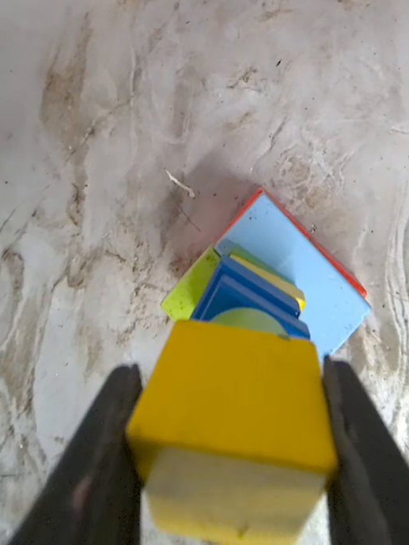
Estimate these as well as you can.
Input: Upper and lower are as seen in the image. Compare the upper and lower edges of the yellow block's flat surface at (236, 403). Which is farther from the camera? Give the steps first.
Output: Normal (right, down, forward): x=0.08, y=-0.83, z=-0.55
Result: the upper edge
